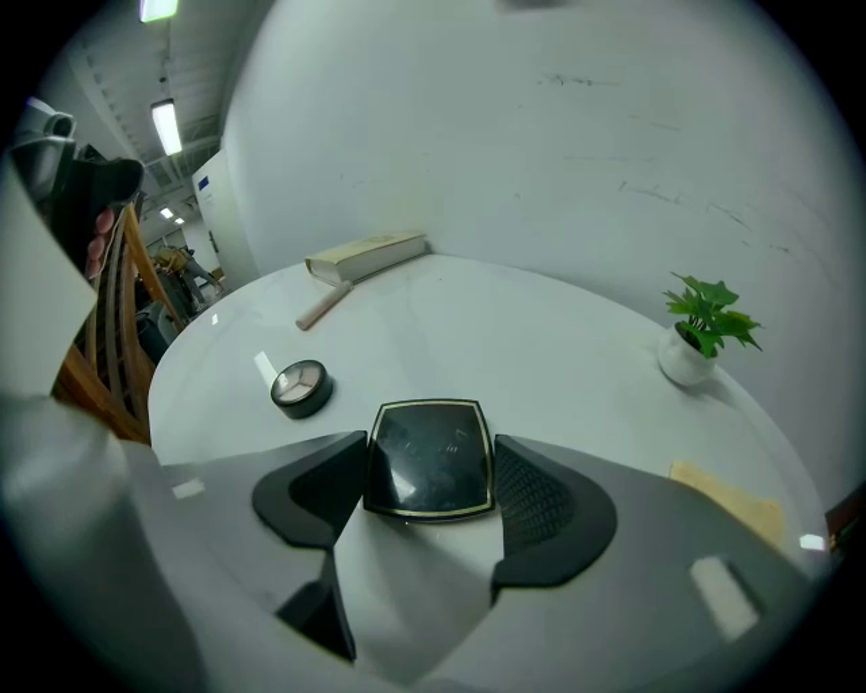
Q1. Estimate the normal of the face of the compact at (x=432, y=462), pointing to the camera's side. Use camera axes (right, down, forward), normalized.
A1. [-0.05, -0.75, -0.66]

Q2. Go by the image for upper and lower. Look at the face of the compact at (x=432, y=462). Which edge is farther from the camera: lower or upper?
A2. upper

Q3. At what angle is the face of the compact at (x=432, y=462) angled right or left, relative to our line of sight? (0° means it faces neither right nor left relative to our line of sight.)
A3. left by 3 degrees

